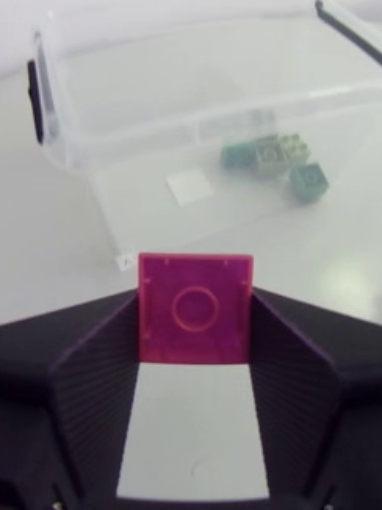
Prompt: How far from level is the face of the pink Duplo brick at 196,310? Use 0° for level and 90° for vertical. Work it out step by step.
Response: Normal (right, down, forward): [-0.01, 0.02, -1.00]
Up: [0.05, -0.46, -0.89]
Result: 29 deg.

